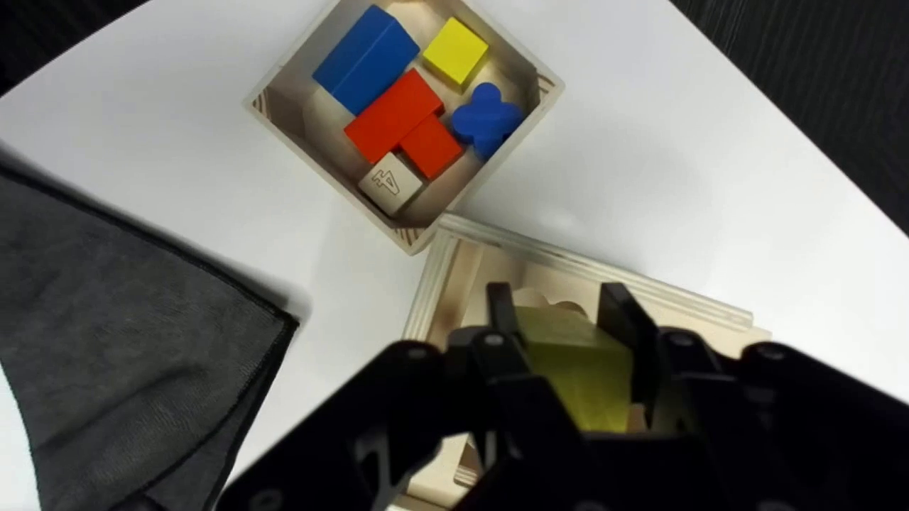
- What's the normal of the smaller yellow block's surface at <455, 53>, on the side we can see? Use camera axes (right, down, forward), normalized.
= [-0.05, 0.06, -1.00]
